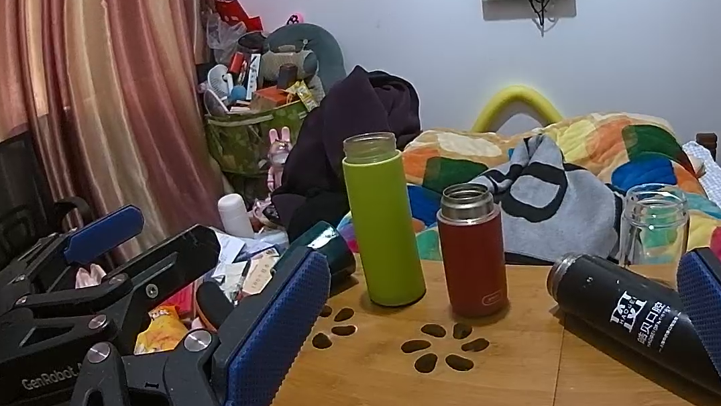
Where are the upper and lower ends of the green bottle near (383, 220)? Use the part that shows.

(368, 133) and (401, 306)

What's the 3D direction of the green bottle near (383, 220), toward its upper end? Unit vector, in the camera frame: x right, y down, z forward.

(-0.18, -0.93, -0.31)

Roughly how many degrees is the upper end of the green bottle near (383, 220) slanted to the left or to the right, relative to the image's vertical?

11° to the left

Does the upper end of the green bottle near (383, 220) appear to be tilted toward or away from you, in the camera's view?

Toward me

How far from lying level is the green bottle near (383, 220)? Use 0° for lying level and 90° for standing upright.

88°

